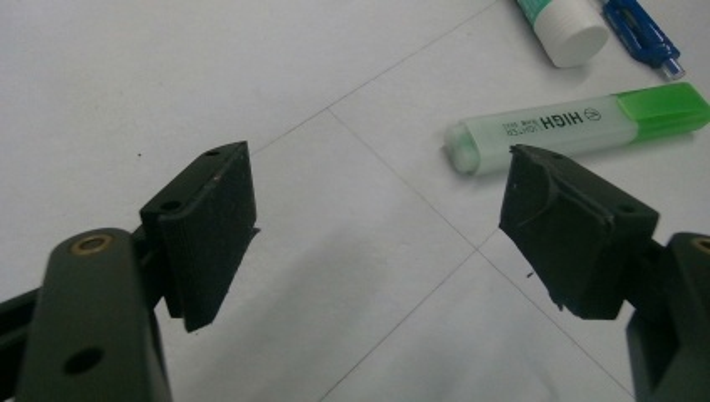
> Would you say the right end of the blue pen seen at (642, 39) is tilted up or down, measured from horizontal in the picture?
down
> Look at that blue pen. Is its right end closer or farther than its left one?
closer
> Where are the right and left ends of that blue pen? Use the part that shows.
(684, 74) and (603, 6)
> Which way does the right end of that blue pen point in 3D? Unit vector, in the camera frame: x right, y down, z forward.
[0.32, 0.81, -0.48]
